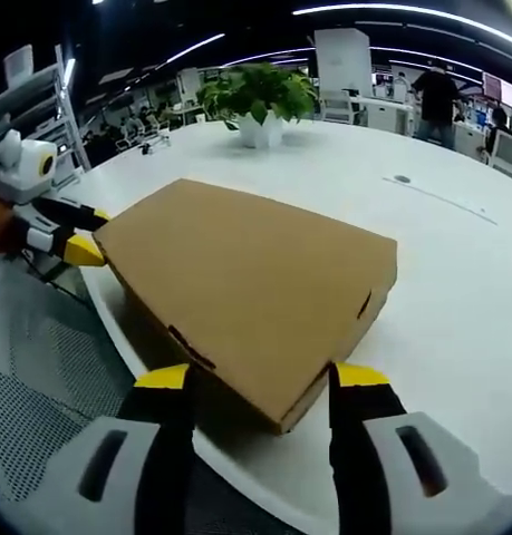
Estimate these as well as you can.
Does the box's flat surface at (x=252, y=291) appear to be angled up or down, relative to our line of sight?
Up.

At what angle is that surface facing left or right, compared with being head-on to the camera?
13 deg left.

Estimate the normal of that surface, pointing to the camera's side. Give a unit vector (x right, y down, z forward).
(-0.16, -0.72, -0.67)

